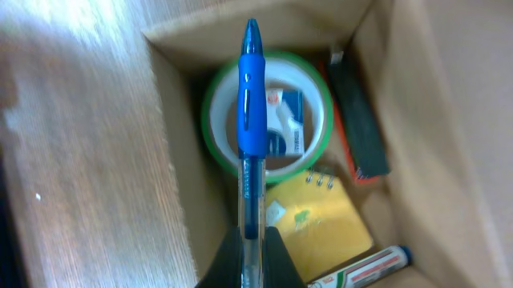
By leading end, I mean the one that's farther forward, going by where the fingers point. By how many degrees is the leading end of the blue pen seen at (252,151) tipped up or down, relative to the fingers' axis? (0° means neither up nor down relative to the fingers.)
Up by 54 deg
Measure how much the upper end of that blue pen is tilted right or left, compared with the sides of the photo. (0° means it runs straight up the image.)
0 deg
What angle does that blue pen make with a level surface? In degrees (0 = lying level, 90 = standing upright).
8 deg
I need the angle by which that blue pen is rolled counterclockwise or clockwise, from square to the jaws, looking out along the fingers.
0 deg
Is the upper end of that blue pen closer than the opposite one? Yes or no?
No
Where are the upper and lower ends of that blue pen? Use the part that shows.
(253,19) and (252,286)
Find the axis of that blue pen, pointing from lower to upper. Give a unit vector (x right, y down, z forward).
(0.00, -0.98, 0.20)
